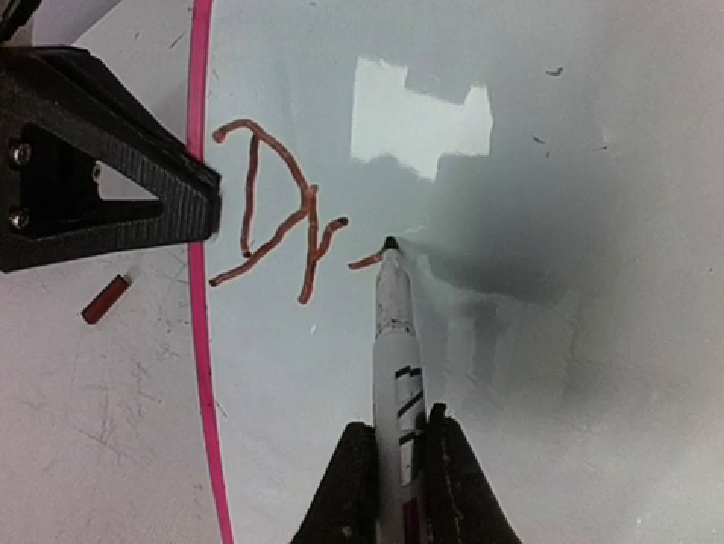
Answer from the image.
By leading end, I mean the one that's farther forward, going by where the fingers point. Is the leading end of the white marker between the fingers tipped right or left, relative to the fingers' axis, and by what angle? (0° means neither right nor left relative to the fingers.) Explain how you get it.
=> Ends: upper (391, 237); lower (405, 543)
Axis, lower to upper (right, down, forward): (0.02, -0.61, 0.79)
Fingers: (0.06, -0.59, 0.80)
Result: 2 degrees left
